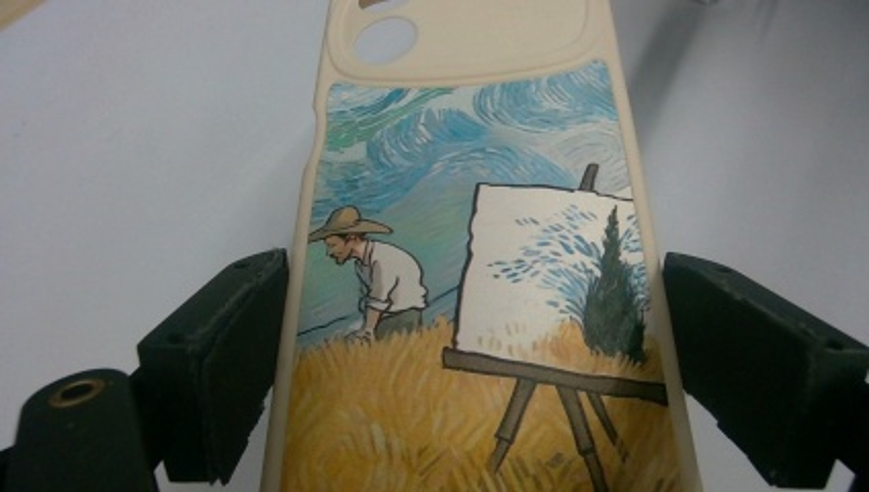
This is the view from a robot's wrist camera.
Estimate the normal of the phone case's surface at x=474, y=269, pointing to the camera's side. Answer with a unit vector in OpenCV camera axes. (-0.08, -0.38, -0.92)
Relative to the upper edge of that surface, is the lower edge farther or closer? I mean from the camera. Closer.
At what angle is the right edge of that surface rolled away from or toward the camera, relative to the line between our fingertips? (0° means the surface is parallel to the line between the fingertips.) Toward by 4°.
